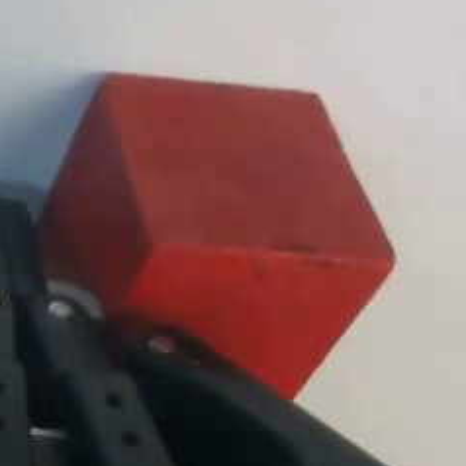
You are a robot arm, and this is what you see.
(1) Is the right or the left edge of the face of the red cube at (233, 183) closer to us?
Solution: left
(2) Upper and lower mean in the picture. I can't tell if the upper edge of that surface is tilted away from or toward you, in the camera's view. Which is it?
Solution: away
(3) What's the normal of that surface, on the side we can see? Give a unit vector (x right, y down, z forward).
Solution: (0.26, -0.87, -0.42)
